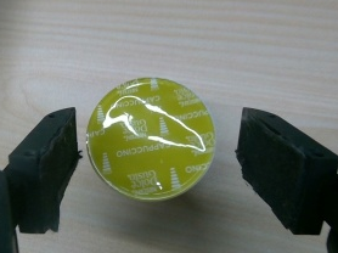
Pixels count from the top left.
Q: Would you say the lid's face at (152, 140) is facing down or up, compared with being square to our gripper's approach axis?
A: up
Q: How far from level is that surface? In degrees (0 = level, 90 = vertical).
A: 5°
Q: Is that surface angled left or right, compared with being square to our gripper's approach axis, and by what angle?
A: left by 5°
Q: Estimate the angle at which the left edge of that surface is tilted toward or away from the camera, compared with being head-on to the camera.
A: toward by 1°
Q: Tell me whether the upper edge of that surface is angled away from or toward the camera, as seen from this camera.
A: away
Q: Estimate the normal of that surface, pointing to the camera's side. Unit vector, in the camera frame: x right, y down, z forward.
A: (0.07, -0.29, -0.96)
